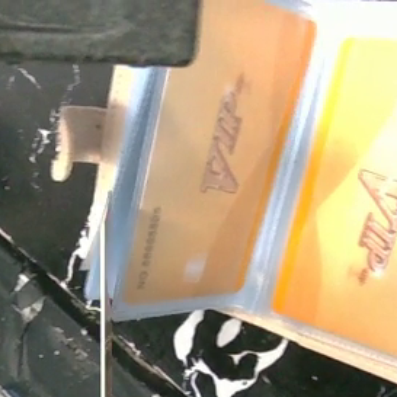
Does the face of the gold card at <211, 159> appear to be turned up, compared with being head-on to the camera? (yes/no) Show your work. Normal (right, down, forward): [0.66, 0.28, -0.70]
Result: no
